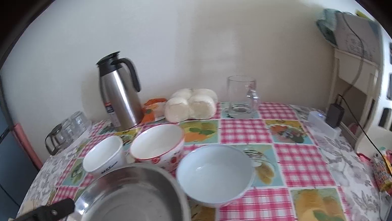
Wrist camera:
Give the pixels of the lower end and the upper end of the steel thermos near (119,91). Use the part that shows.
(130,128) and (112,53)
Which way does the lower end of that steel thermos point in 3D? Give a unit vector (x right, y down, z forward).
[0.09, 0.95, 0.31]
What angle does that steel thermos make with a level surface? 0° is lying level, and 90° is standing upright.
83°
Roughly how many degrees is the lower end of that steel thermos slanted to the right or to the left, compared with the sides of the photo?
13° right
